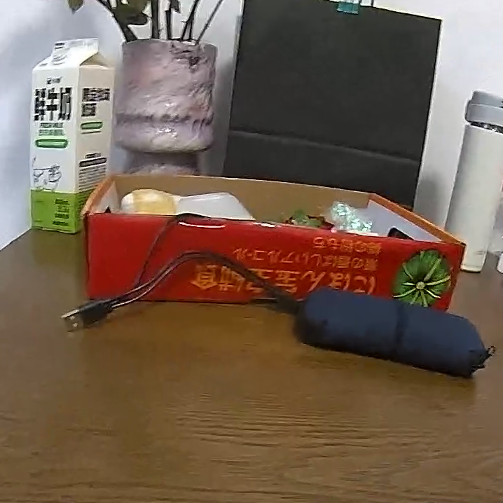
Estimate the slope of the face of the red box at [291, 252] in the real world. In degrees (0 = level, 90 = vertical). 87°.
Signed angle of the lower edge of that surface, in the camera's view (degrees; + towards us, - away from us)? -21
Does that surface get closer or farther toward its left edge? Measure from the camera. Closer.
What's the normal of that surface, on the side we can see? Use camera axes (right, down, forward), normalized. [0.15, 0.35, -0.93]
